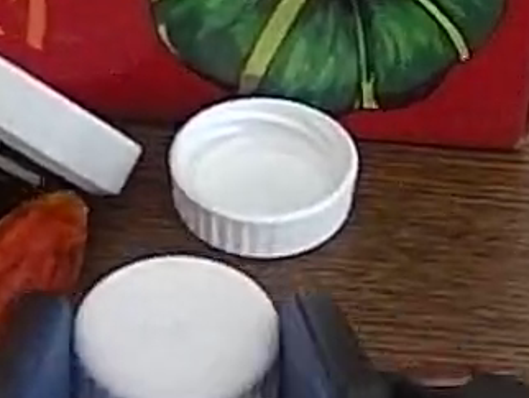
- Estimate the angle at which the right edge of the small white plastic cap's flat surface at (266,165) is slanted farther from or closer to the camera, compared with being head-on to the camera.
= farther from the camera by 1°
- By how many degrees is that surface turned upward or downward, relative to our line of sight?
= upward by 42°
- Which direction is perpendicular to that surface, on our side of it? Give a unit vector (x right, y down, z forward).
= (0.01, -0.65, -0.76)
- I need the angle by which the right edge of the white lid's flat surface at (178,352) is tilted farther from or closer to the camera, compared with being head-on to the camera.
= farther from the camera by 3°
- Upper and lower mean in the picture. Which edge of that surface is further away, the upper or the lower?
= the upper edge
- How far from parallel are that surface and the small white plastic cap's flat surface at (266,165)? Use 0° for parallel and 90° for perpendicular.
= 6°
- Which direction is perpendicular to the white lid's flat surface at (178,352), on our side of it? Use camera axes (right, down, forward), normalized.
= (0.10, -0.69, -0.72)
